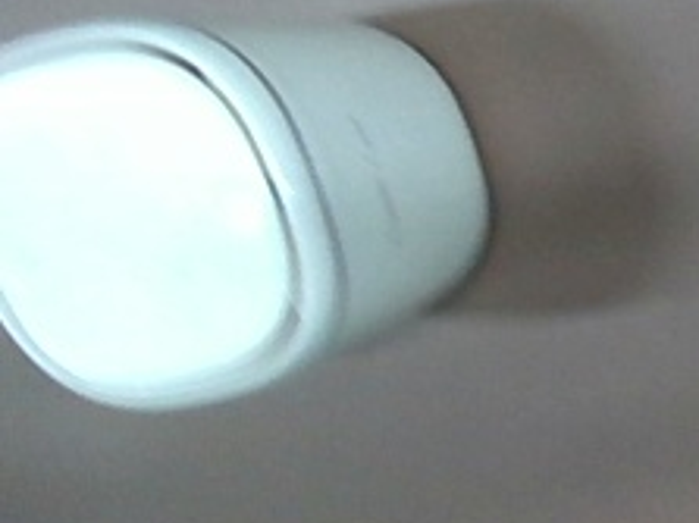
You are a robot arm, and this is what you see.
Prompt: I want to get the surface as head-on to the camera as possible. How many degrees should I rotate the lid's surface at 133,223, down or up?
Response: Turn it 18 degrees up.

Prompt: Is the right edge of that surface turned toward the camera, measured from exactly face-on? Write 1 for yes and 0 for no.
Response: 1

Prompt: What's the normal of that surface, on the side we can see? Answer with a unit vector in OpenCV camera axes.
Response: x=-0.51, y=0.27, z=-0.82

